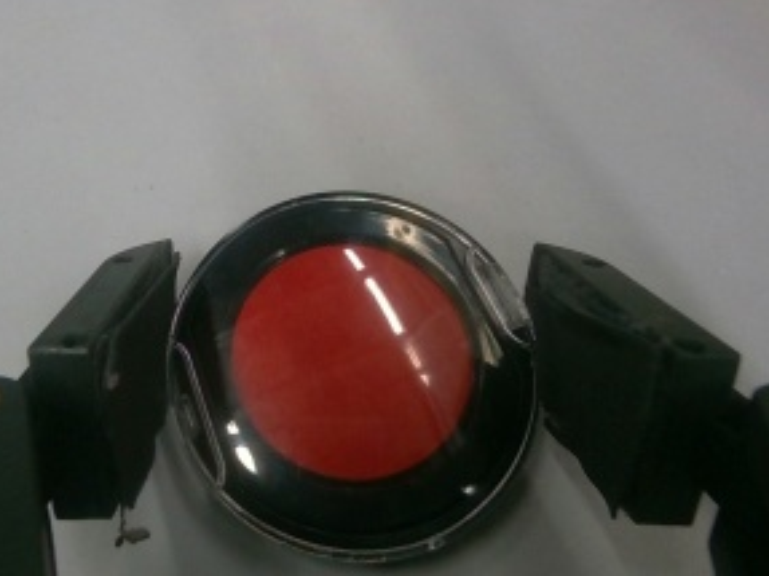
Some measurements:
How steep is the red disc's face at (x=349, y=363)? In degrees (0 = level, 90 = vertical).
1°.
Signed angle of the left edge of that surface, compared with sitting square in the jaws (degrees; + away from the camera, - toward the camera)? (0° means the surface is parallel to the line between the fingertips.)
1
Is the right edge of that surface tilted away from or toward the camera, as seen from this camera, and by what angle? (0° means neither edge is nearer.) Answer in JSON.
{"direction": "away", "degrees": 5}
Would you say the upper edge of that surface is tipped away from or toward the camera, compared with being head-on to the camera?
Away.
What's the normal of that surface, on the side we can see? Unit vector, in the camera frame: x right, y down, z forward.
x=0.14, y=-0.39, z=-0.91
